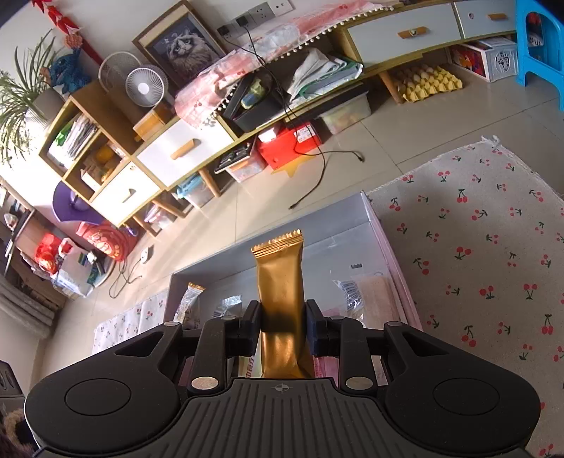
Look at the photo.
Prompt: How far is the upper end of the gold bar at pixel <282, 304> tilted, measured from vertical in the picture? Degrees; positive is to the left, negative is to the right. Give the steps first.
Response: Ends: upper <280, 230>; lower <284, 379>
Result: 2

